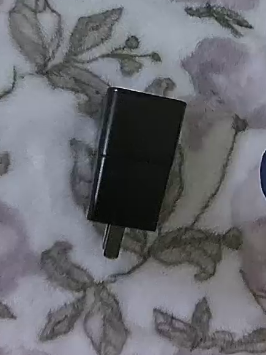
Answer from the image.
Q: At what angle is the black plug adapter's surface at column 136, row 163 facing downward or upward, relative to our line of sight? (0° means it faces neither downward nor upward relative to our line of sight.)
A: 4° down
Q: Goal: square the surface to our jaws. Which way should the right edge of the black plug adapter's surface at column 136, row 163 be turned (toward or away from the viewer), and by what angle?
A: Turn it 5° toward the viewer
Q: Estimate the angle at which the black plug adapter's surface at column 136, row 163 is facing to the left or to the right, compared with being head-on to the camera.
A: 10° right
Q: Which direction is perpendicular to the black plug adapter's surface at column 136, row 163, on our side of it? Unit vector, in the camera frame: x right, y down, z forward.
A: x=0.17, y=0.10, z=-0.98
